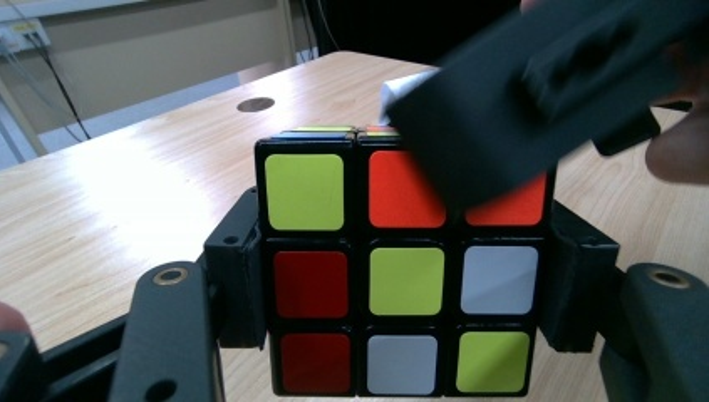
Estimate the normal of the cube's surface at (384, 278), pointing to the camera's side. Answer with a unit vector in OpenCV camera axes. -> x=-0.04, y=0.25, z=-0.97
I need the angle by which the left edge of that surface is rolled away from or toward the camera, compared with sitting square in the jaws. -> away from the camera by 3 degrees
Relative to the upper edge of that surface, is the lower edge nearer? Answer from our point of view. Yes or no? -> no
